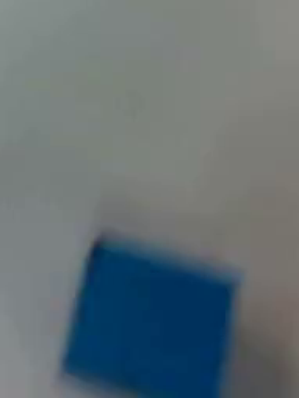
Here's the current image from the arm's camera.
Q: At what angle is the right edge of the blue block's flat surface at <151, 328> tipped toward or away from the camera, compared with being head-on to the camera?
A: 10 degrees away from the camera
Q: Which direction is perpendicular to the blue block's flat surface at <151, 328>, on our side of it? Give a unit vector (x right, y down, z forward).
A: x=0.17, y=-0.26, z=-0.95
